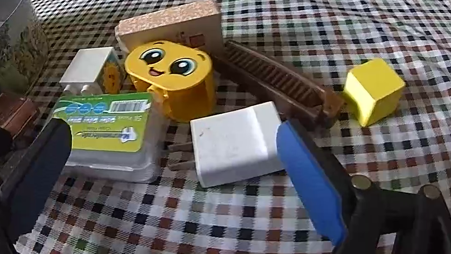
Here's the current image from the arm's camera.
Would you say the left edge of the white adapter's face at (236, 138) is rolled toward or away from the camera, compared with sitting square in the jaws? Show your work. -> Normal (right, down, forward): [-0.11, -0.56, -0.82]
Line between the fingertips: [0.98, -0.03, 0.19]
Result: Away from the camera.
